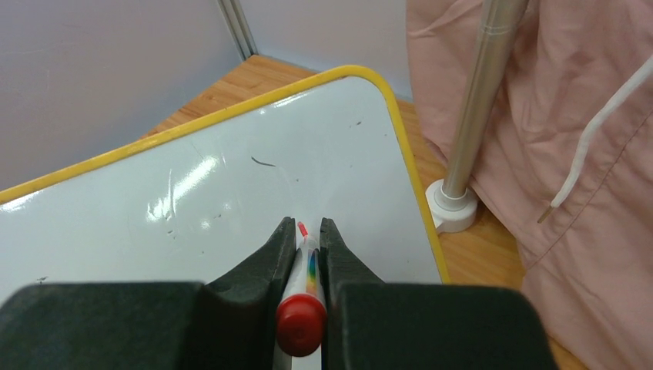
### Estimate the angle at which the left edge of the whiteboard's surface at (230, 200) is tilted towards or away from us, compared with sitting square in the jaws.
7 degrees towards.

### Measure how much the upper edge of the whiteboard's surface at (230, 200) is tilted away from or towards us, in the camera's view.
11 degrees towards.

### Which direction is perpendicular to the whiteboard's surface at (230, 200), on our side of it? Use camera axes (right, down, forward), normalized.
x=0.13, y=0.14, z=-0.98

